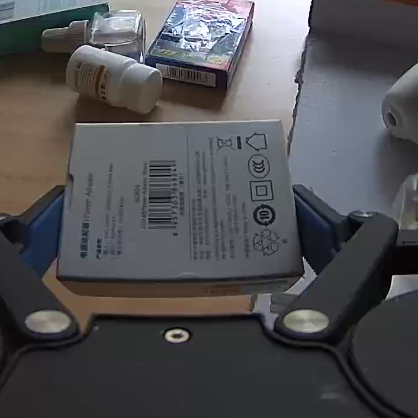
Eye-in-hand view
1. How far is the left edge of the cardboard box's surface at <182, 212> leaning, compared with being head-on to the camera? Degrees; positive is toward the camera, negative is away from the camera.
0
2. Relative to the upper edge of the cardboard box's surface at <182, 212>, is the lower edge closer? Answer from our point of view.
yes
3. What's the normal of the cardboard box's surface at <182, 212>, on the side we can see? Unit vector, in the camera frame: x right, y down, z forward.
(0.05, -0.37, -0.93)
